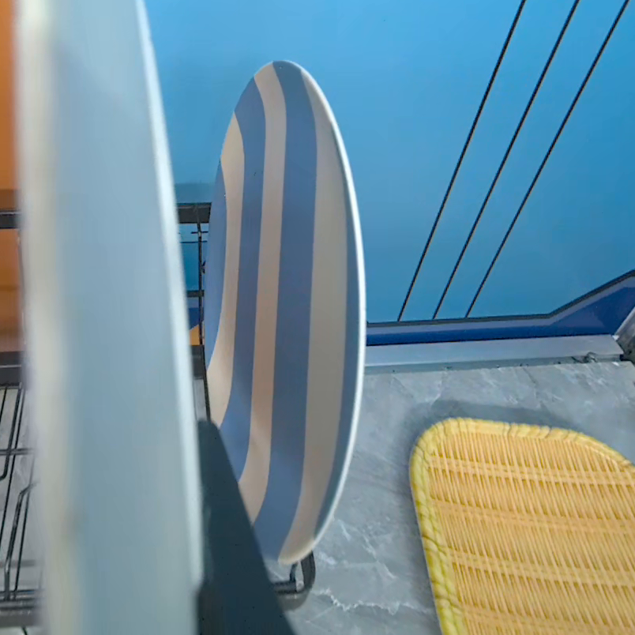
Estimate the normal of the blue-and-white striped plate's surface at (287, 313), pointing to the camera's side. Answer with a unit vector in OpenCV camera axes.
(-0.91, 0.03, -0.41)

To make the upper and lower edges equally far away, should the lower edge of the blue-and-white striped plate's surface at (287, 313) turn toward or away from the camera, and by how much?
turn it toward the camera by 3°

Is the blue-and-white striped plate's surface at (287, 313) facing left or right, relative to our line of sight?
left

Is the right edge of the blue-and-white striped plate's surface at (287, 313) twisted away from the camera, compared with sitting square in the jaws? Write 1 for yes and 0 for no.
0

